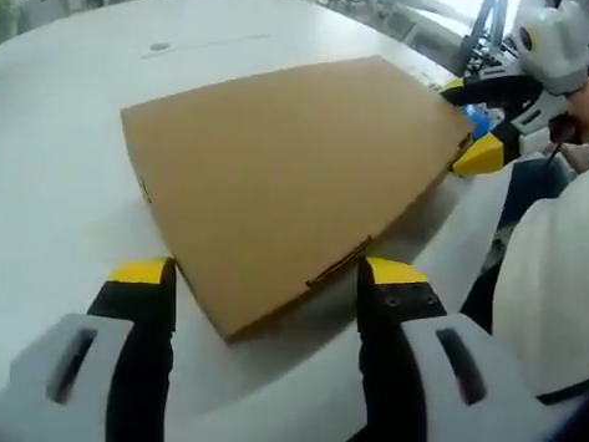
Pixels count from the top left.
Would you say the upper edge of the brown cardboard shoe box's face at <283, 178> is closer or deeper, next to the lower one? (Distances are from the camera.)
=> deeper
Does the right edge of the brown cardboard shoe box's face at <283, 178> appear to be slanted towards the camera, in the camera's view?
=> nope
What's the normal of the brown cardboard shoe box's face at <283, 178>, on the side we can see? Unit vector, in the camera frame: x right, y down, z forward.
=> (0.21, -0.50, -0.84)
